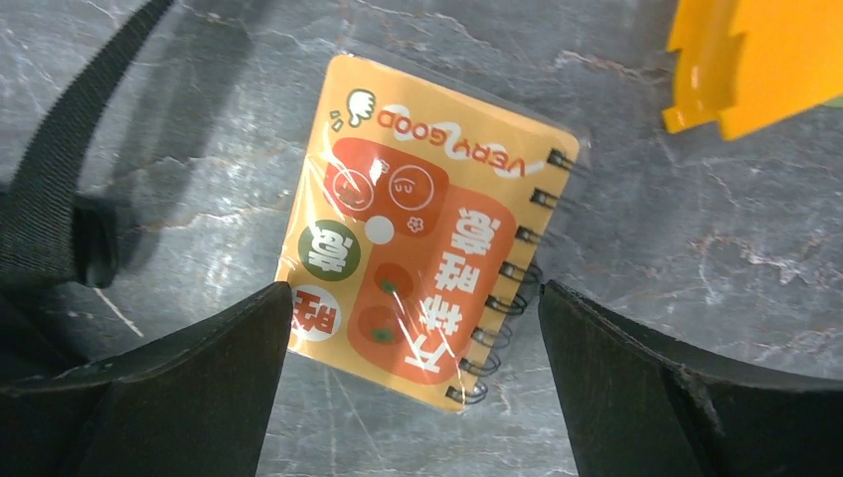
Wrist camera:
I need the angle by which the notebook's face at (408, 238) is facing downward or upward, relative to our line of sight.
Down by 15 degrees.

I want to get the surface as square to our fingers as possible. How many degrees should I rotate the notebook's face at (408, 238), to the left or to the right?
Turn it right by 5 degrees.

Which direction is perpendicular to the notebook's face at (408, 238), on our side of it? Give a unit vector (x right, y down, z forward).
[-0.07, 0.26, -0.96]

